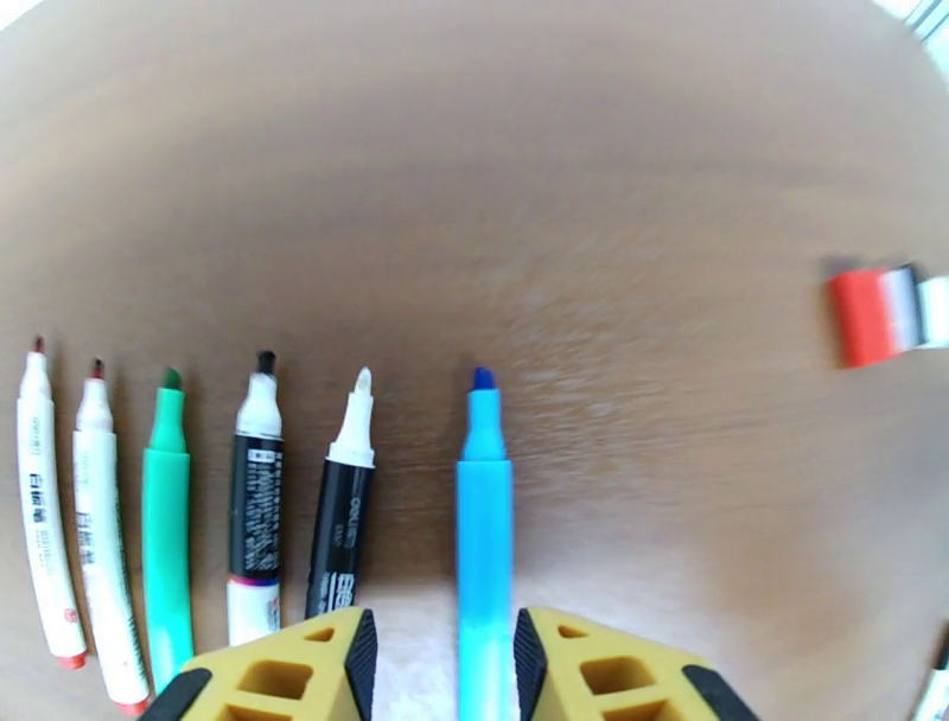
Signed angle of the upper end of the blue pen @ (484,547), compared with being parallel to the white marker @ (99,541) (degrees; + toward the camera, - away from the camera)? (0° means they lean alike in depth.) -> 1
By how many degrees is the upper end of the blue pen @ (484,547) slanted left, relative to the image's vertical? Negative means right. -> 0
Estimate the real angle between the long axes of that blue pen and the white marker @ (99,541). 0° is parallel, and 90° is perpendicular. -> 4°
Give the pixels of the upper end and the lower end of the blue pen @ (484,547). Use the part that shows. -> (483,366) and (482,720)
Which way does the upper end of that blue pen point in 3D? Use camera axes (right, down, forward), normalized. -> x=-0.01, y=-0.98, z=0.18
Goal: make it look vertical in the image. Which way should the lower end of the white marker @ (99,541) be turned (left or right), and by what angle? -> turn it left by 7°
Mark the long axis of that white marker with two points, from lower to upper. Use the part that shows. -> (136,715) and (95,359)
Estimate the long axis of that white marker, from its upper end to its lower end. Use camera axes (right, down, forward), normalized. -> x=0.08, y=0.98, z=-0.20
